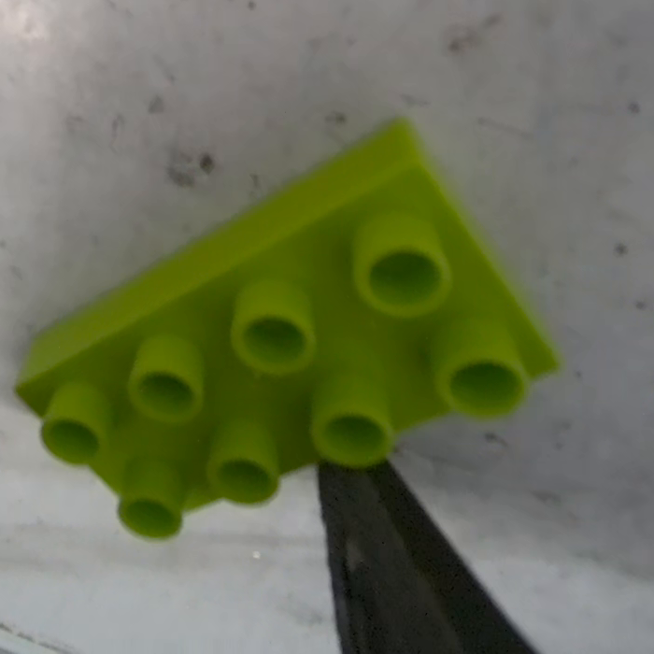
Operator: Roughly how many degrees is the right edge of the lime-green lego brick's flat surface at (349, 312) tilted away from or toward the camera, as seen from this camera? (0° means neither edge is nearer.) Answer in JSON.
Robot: {"direction": "away", "degrees": 6}
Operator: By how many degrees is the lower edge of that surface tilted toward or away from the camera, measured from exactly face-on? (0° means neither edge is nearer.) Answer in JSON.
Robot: {"direction": "away", "degrees": 40}
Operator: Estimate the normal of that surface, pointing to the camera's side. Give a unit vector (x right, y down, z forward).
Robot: x=0.05, y=0.66, z=-0.75
